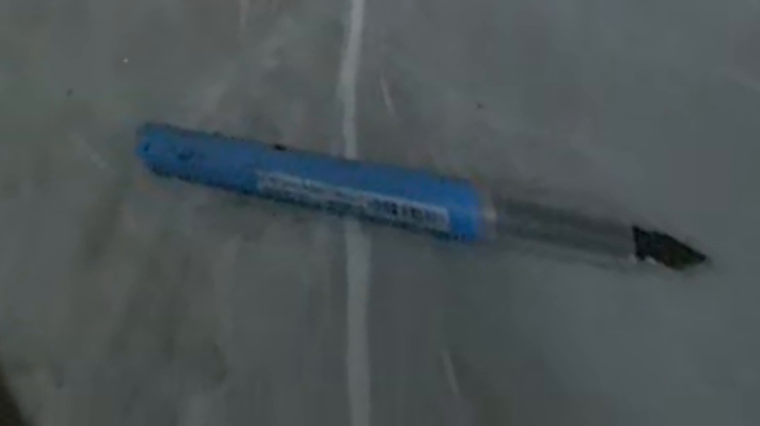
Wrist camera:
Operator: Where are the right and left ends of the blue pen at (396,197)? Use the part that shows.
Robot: (704,257) and (137,146)
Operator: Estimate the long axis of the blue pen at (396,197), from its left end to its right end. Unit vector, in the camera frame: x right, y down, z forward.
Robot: x=1.00, y=0.04, z=-0.05
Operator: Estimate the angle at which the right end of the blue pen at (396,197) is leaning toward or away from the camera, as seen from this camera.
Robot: 2° toward the camera
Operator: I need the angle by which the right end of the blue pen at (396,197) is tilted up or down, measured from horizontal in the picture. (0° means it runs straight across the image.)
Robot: 11° down
